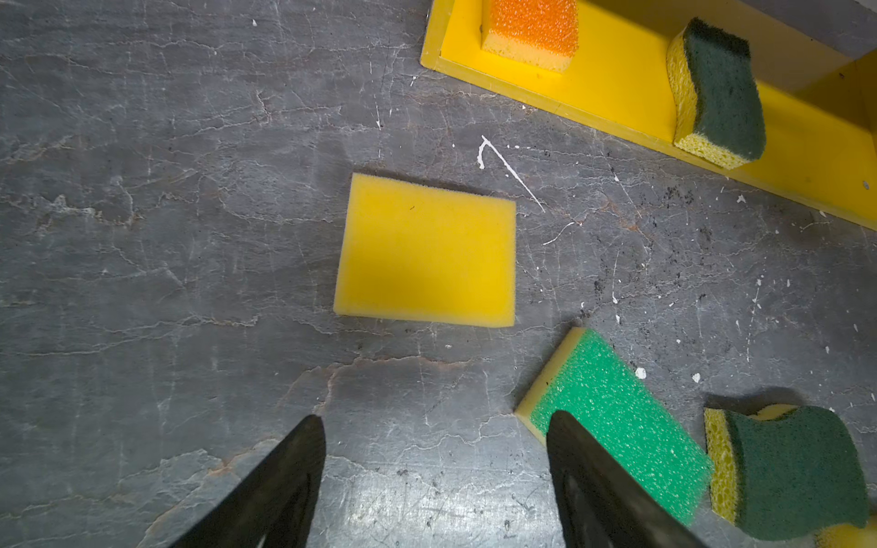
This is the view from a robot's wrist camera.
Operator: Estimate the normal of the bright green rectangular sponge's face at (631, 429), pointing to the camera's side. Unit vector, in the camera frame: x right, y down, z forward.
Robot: (0.25, -0.16, -0.96)
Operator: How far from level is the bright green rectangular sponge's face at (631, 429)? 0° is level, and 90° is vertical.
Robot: 1°
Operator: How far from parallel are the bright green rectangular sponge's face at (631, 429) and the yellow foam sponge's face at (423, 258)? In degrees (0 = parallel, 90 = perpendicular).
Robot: 1°
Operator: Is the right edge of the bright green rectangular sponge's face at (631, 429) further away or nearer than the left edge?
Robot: Further away
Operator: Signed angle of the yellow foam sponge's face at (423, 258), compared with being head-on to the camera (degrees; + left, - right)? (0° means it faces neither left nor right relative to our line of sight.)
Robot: -12
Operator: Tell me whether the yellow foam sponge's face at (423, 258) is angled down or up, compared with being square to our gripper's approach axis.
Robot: Up
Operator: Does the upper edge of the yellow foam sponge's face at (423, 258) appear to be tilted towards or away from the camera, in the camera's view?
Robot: Away
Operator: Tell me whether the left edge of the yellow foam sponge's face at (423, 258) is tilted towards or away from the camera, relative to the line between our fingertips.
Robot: Towards
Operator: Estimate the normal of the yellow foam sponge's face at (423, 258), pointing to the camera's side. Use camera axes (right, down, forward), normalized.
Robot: (0.26, -0.16, -0.95)
